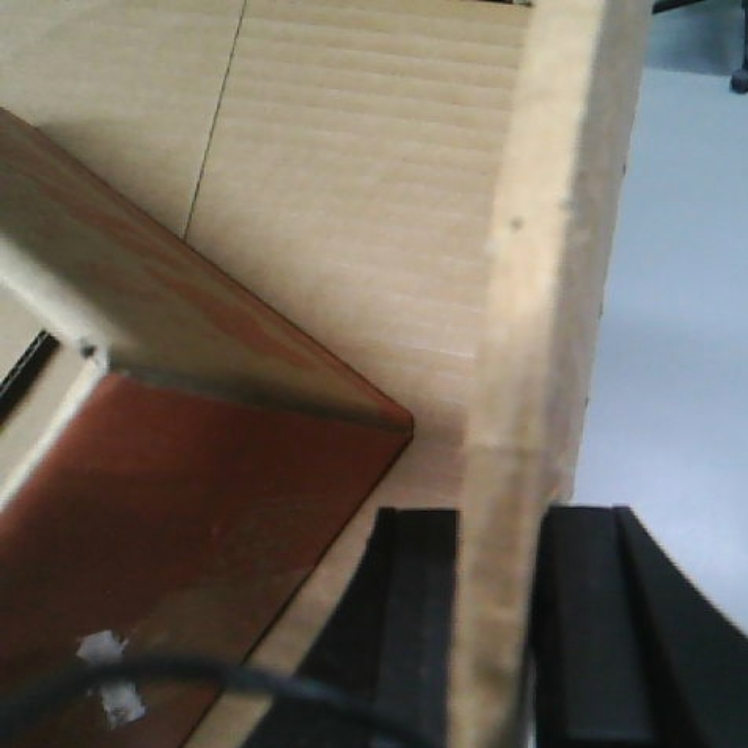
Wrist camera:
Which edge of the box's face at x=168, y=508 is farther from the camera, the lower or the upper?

The lower edge

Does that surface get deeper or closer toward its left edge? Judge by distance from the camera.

Closer

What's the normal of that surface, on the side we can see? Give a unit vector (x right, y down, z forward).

[0.68, 0.56, -0.46]

